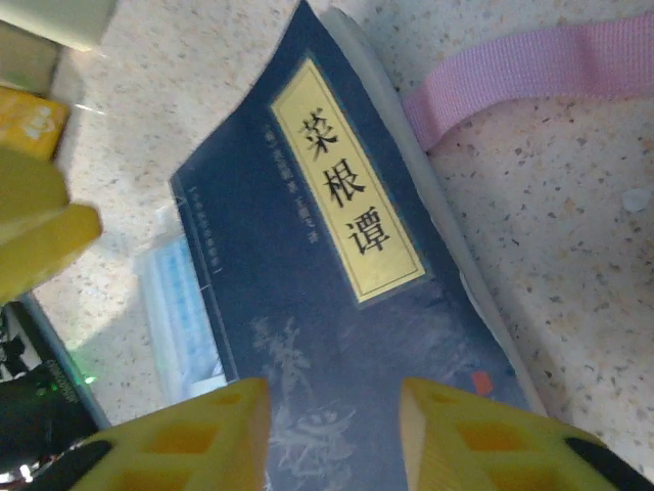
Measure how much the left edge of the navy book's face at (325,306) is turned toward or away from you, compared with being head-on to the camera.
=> away from me by 34 degrees
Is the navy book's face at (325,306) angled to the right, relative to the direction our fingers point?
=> no
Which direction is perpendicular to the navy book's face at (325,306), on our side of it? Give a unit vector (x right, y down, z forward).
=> x=-0.55, y=0.01, z=-0.84
